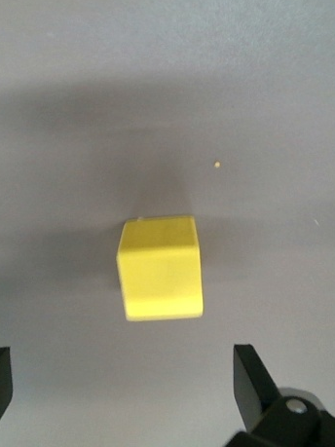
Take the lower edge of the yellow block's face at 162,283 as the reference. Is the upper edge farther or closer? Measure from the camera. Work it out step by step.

Normal (right, down, forward): x=-0.01, y=0.39, z=-0.92
Result: closer

